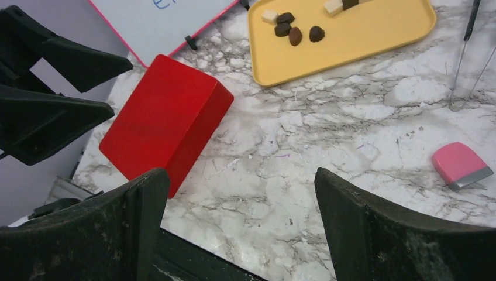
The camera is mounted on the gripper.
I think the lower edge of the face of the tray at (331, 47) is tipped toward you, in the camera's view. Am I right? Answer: Yes
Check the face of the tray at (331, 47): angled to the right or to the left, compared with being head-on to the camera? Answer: Left
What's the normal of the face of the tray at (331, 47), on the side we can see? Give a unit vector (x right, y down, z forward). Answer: [-0.42, -0.30, -0.85]
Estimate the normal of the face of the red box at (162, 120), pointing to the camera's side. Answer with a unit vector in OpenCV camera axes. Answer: [-0.42, -0.31, -0.85]
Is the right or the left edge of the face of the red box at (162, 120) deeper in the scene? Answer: Left
